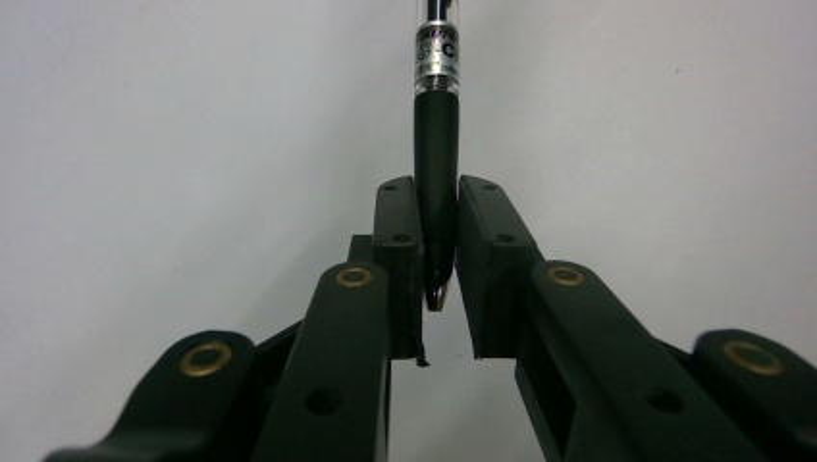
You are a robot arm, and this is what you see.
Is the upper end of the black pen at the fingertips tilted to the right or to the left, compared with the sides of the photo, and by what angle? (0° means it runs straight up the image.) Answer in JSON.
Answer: {"direction": "left", "degrees": 1}
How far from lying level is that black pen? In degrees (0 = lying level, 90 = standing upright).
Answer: 10°
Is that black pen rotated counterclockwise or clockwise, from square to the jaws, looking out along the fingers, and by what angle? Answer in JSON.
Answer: {"direction": "CCW", "degrees": 1}
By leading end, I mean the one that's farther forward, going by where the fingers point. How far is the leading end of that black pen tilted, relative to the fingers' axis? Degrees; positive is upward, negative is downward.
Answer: 72
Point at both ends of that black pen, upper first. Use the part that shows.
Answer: (435, 0) and (438, 308)
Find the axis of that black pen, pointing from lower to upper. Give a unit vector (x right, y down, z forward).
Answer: [-0.01, -1.00, 0.00]
